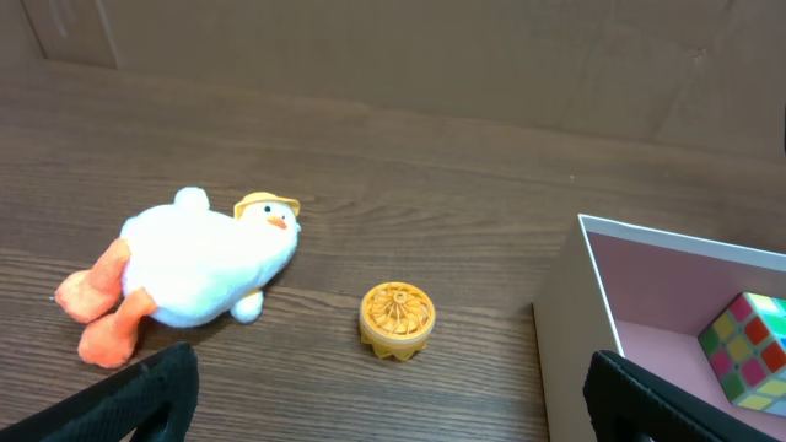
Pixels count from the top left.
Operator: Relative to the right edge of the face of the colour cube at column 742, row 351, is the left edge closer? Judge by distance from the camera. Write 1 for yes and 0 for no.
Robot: 0
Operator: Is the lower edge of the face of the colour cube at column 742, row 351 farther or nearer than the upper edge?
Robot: Nearer
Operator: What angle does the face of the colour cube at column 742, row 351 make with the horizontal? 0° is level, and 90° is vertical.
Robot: 89 degrees
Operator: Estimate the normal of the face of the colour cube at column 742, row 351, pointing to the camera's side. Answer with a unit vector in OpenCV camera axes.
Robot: x=-0.98, y=-0.17, z=0.07
